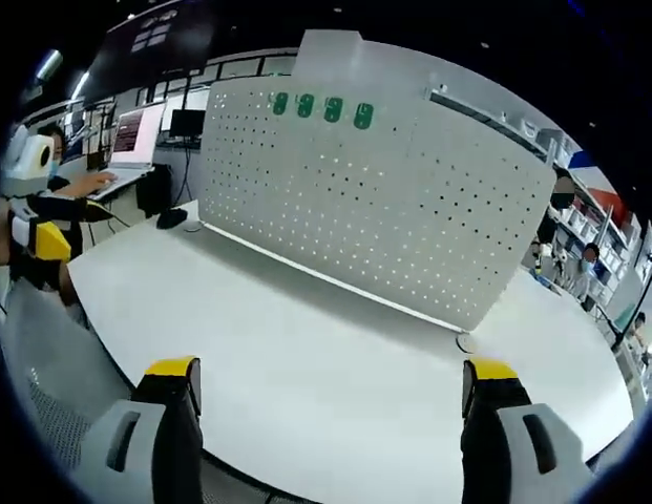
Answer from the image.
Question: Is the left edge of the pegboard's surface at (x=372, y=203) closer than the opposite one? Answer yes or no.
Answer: no

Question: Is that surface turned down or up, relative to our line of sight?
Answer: down

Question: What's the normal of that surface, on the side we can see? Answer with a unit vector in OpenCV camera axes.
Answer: x=-0.36, y=0.40, z=-0.84

